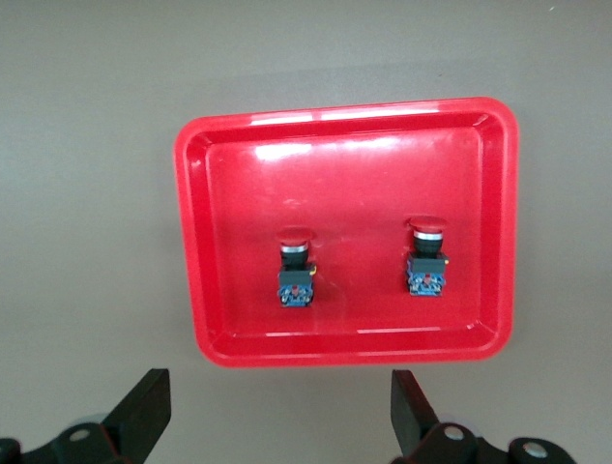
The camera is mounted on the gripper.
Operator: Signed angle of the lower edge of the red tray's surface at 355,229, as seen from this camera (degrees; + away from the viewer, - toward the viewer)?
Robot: 9
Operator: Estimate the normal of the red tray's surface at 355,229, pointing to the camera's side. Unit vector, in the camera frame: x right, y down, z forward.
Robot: x=-0.06, y=0.17, z=-0.98
